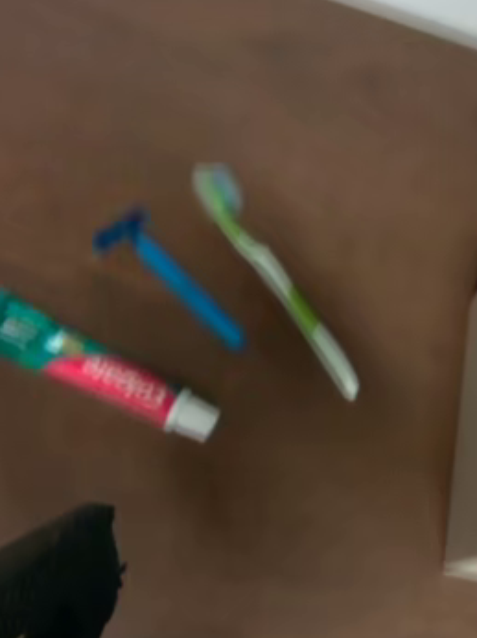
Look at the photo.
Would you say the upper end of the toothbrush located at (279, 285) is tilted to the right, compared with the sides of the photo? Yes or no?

no

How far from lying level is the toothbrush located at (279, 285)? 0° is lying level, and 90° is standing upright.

0 degrees

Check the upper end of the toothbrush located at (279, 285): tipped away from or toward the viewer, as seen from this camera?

away from the viewer

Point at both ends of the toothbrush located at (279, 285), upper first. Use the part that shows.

(193, 168) and (360, 393)

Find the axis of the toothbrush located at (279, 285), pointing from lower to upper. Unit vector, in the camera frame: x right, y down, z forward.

(-0.54, -0.77, 0.33)

